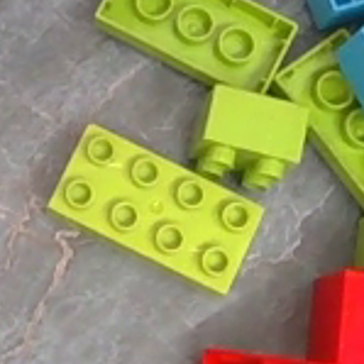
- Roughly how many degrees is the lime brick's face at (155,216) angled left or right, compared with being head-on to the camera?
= 8° right
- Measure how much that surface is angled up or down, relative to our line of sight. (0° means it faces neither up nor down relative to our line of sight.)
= 9° up
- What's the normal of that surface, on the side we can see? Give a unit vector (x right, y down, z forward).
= (0.16, -0.19, -0.97)
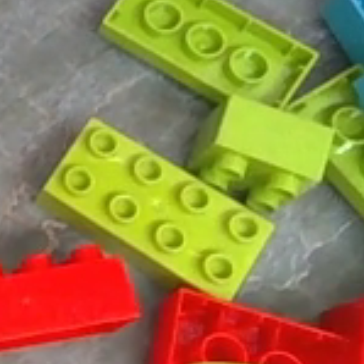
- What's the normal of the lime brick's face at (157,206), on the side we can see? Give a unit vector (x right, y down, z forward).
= (0.27, -0.28, -0.92)
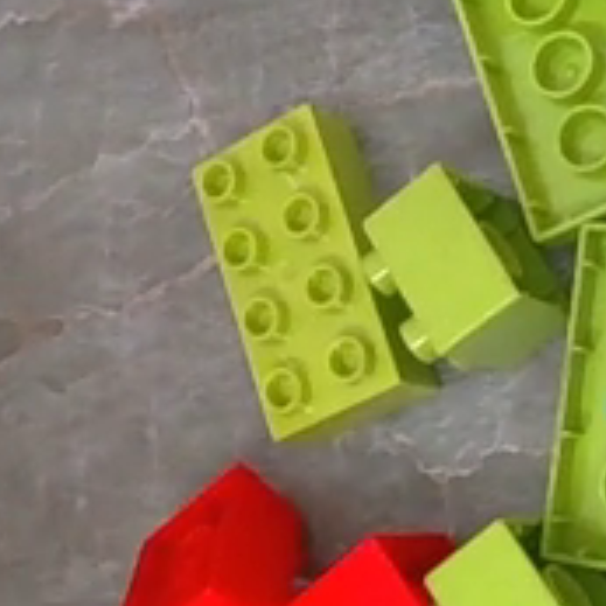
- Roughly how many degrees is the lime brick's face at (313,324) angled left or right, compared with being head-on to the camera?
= 32° left
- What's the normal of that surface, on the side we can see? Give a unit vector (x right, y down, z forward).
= (-0.53, -0.14, -0.84)
